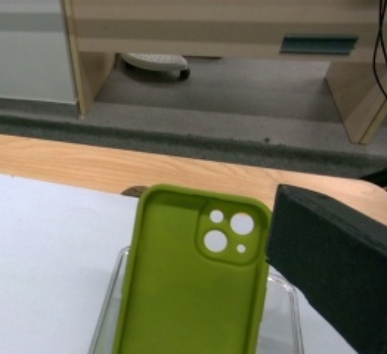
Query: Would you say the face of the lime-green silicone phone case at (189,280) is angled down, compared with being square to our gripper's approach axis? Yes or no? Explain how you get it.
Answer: Normal (right, down, forward): (0.09, -0.13, -0.99)
Fingers: (-0.29, -0.31, 0.91)
Result: no
